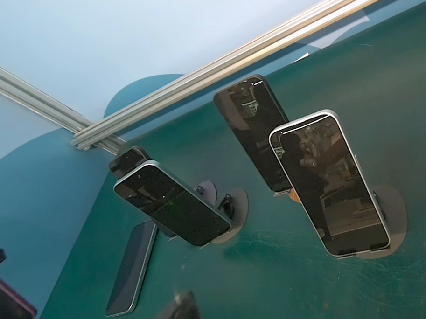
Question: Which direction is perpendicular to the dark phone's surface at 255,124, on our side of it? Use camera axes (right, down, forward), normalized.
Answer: [-0.41, 0.58, -0.71]

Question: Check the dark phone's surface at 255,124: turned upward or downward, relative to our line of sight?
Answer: Downward

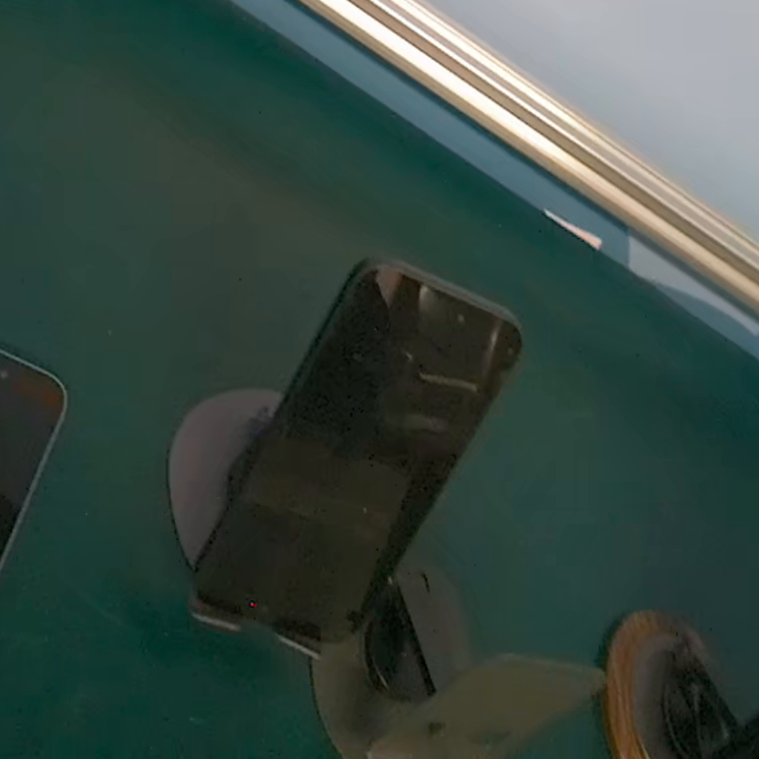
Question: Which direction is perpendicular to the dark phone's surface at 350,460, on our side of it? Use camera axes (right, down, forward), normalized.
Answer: [0.10, 0.55, -0.83]

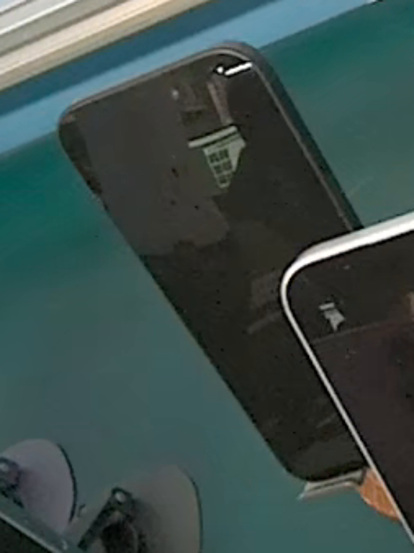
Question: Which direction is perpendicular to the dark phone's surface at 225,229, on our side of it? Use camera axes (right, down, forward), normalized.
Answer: [-0.35, 0.53, -0.78]

